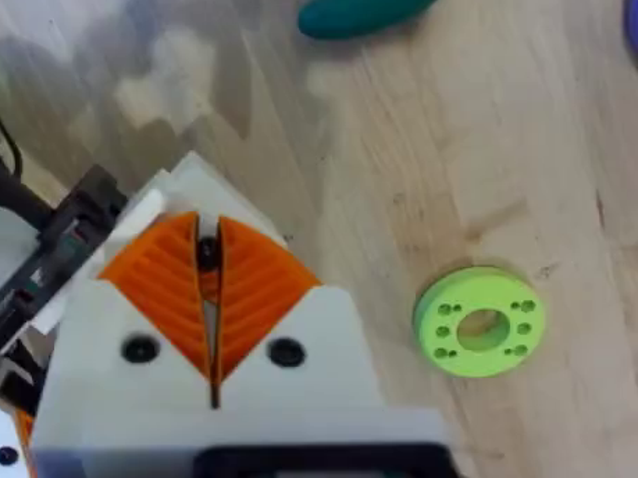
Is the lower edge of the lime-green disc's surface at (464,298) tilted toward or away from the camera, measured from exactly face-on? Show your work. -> Normal (right, down, forward): x=0.15, y=0.39, z=-0.91
Result: Away from the camera
